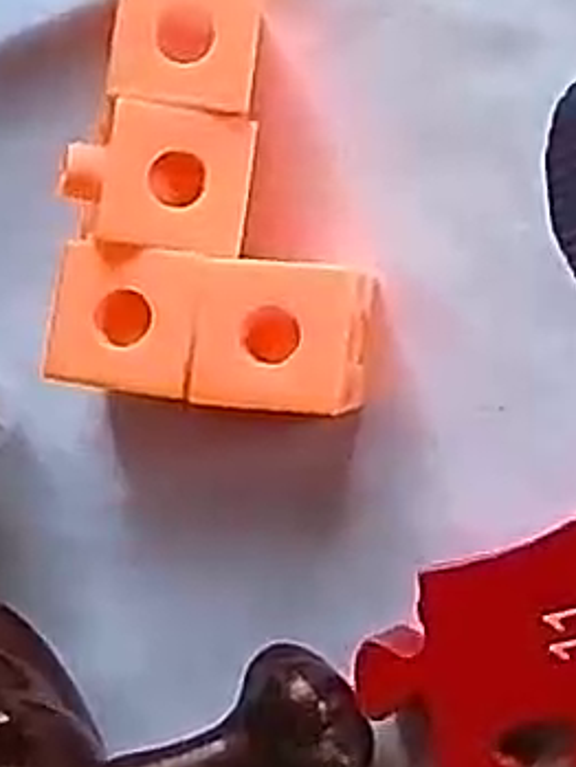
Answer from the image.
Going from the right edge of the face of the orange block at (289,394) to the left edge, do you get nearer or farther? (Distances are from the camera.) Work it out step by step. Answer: Normal (right, down, forward): (-0.21, 0.02, -0.98)
Result: Farther.
